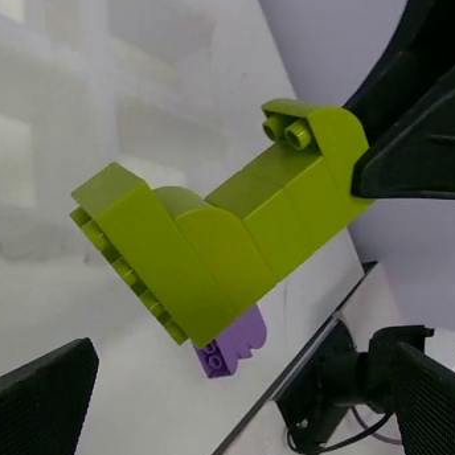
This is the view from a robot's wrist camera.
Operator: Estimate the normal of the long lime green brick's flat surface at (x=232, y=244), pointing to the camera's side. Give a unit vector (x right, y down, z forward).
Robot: x=0.45, y=0.28, z=-0.85
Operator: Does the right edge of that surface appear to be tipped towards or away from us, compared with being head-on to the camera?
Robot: away
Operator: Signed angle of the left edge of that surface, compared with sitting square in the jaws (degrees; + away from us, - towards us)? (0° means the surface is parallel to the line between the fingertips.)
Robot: -30
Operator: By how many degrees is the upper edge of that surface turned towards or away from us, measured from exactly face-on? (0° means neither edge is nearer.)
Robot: towards by 20 degrees
